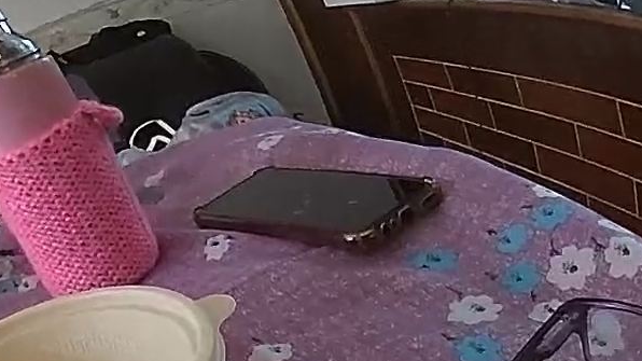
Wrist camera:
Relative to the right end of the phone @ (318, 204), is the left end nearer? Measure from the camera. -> no
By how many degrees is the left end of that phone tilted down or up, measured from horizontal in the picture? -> down by 1 deg
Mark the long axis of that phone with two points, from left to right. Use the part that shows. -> (192, 212) and (443, 207)
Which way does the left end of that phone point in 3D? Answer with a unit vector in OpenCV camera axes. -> x=-0.84, y=0.10, z=0.53
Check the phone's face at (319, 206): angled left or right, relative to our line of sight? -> left
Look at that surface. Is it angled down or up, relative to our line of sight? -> up
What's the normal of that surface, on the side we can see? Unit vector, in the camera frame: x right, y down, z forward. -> x=-0.32, y=-0.89, z=-0.33
